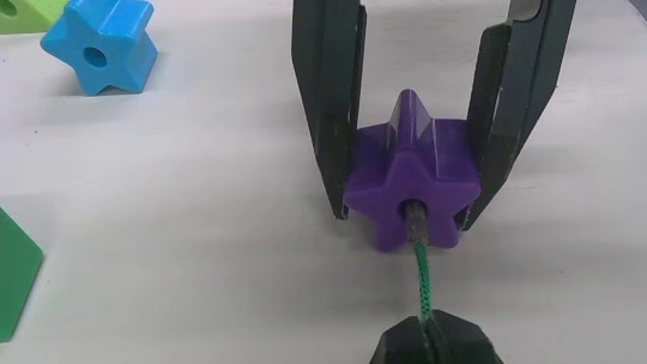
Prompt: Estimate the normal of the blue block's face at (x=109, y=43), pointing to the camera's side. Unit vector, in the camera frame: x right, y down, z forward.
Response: x=-0.04, y=0.54, z=-0.84

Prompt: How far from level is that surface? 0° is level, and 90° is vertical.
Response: 81 degrees

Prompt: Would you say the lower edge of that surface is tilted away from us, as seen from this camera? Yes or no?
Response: Yes

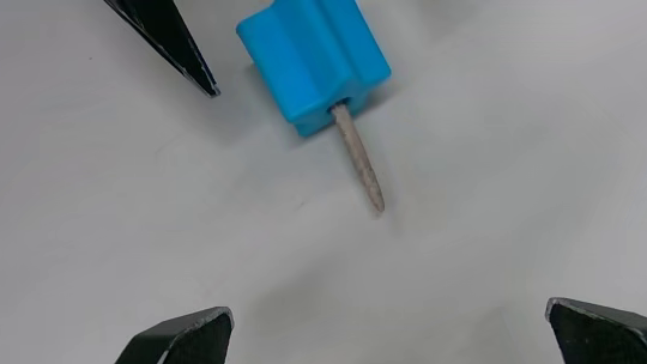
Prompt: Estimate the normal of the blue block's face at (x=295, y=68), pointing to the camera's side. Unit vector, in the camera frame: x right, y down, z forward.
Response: x=-0.01, y=-0.17, z=-0.99

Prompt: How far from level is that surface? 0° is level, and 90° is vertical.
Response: 10 degrees

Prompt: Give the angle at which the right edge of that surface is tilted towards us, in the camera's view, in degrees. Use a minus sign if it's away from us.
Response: 4

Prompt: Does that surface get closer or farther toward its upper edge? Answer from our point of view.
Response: Farther

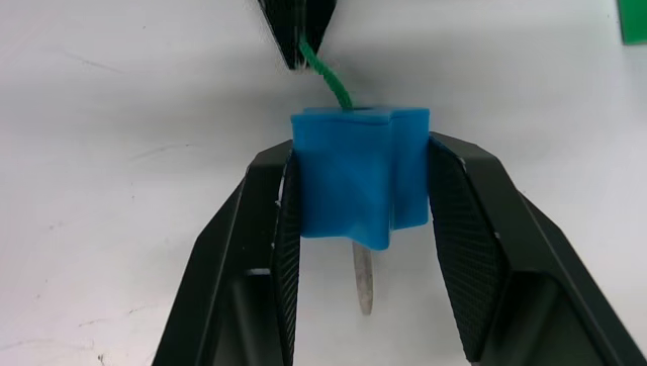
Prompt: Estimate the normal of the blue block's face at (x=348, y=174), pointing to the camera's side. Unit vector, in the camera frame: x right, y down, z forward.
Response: x=-0.23, y=0.25, z=-0.94

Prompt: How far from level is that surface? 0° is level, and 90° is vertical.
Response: 21 degrees

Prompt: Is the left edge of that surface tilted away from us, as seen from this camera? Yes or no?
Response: Yes

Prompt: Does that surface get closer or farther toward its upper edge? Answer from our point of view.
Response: Closer

